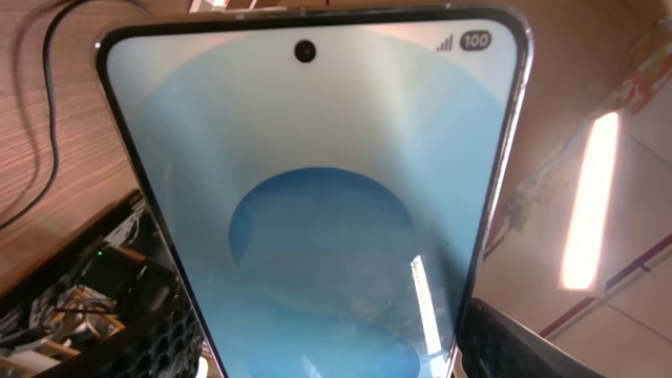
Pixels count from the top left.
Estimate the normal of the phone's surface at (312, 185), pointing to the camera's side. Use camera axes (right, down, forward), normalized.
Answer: [-0.02, 0.43, -0.90]
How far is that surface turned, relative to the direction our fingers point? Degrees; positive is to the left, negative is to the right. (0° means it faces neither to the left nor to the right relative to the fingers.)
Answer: 1
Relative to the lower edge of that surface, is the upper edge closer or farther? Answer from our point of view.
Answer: closer
